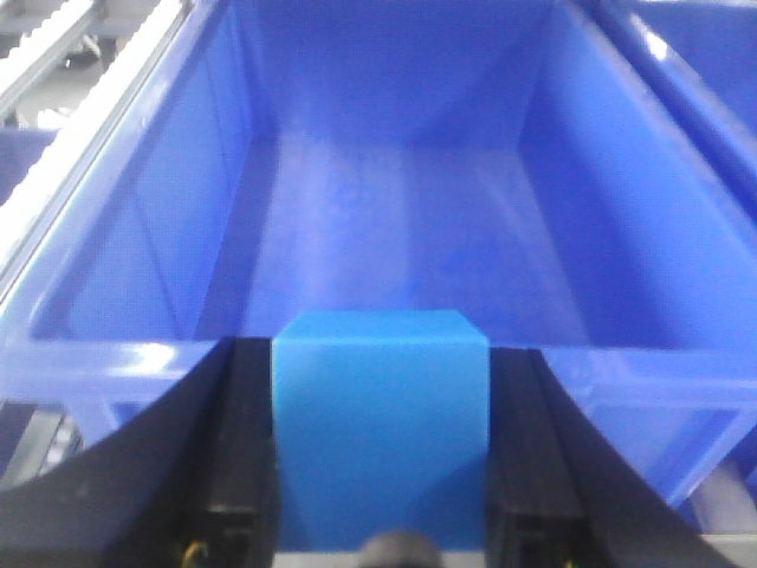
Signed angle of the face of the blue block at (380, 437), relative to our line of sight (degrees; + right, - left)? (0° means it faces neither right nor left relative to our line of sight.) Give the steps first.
Normal (right, down, forward): (0.00, 0.31, -0.95)
Result: 0
